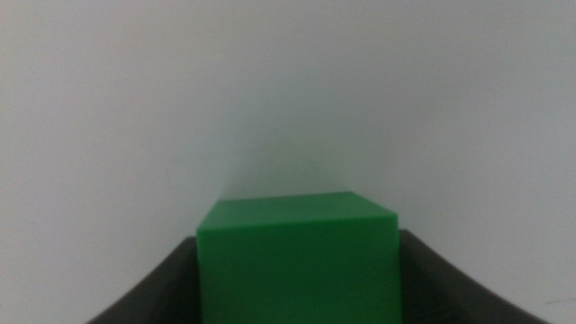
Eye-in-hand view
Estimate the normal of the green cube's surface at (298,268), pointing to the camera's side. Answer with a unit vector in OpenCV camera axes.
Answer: [0.08, -0.05, -1.00]
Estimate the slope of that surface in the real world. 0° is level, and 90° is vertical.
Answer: 3°
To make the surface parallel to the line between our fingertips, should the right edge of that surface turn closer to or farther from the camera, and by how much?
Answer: Turn it 5° closer to the camera
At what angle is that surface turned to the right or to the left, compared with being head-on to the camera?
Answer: 6° right
